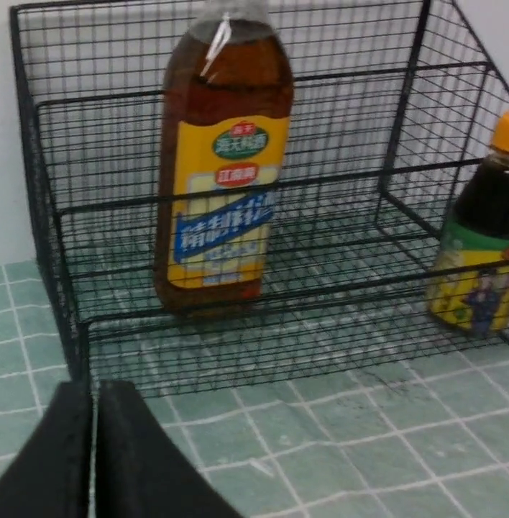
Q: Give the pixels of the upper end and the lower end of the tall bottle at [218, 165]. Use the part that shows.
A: [236, 3] and [202, 312]
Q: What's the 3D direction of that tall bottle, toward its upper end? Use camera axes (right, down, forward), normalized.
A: [0.13, -0.83, -0.55]
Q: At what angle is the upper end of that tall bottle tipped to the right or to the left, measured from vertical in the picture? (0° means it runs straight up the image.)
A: 6 deg to the right
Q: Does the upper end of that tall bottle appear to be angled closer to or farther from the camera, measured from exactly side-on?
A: Closer to the camera
